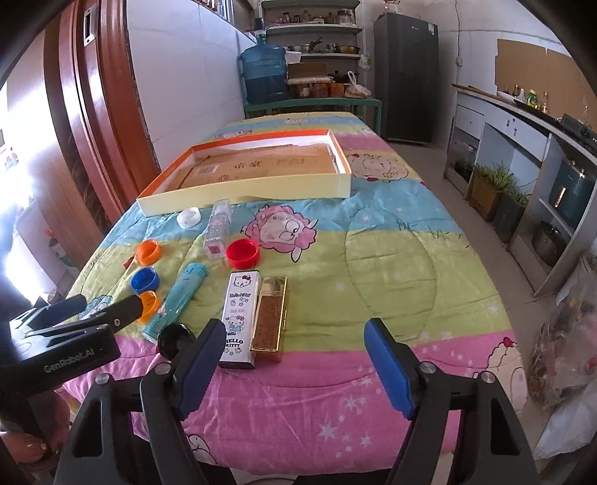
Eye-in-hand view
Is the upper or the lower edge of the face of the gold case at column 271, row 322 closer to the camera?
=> The lower edge.
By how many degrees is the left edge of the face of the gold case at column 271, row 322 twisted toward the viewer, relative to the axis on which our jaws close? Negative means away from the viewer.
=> -5
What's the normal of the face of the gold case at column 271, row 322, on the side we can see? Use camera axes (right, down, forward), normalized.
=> [-0.07, -0.72, -0.69]
